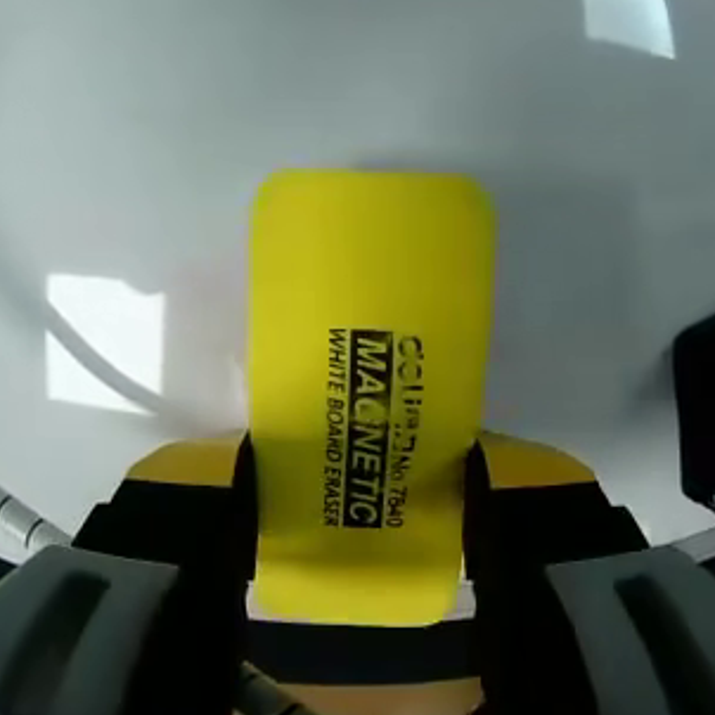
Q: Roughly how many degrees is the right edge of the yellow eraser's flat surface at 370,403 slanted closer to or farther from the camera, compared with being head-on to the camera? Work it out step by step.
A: Normal (right, down, forward): [0.00, 0.21, -0.98]
Result: Farther from the camera by 2 degrees
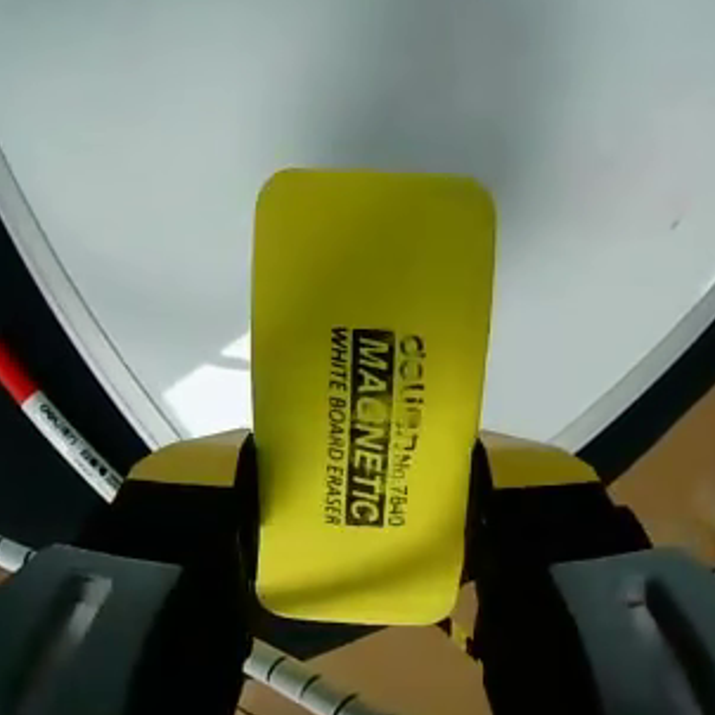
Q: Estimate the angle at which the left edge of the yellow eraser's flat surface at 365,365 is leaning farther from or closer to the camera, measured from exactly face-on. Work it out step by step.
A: Normal (right, down, forward): [0.01, 0.11, -0.99]
Result: Closer to the camera by 2 degrees
